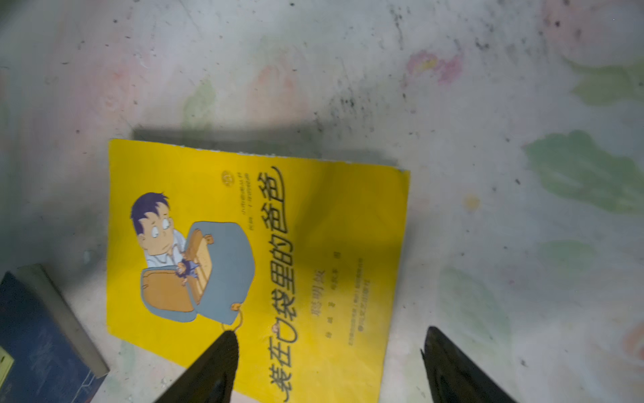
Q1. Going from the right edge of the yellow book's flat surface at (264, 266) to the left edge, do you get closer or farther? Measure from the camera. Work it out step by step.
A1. Normal (right, down, forward): (-0.32, 0.06, -0.95)
Result: Farther.

